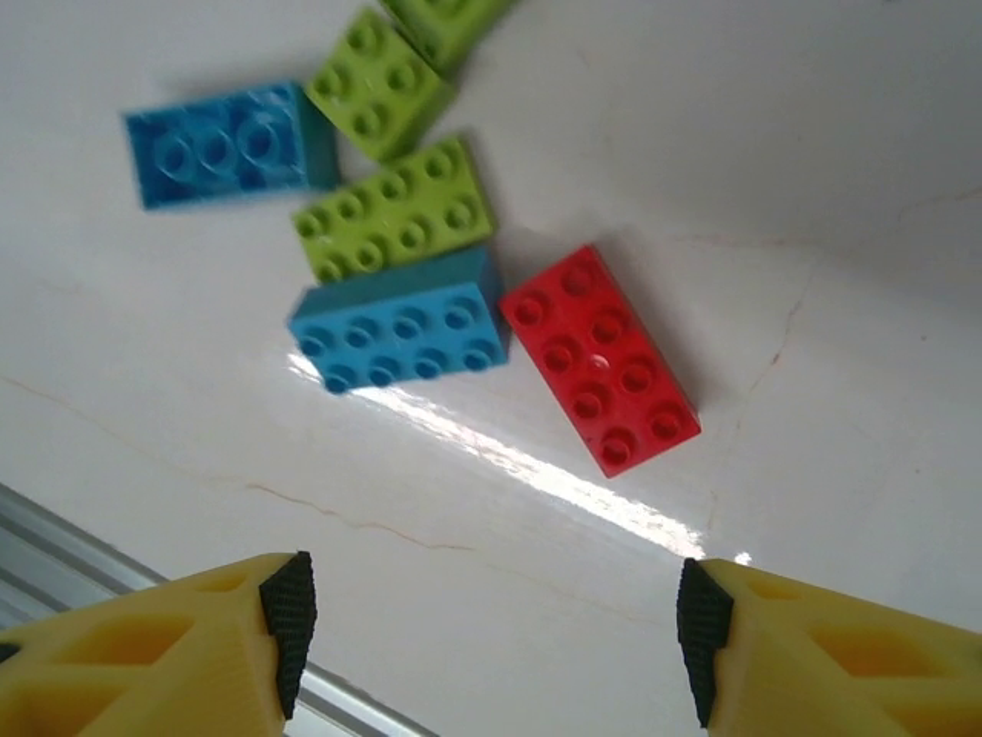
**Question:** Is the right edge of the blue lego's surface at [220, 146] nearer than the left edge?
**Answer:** yes

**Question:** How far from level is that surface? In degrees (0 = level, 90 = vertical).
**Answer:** 2°

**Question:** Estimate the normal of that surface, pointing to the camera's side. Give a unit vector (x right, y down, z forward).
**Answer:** (-0.22, 0.24, -0.95)

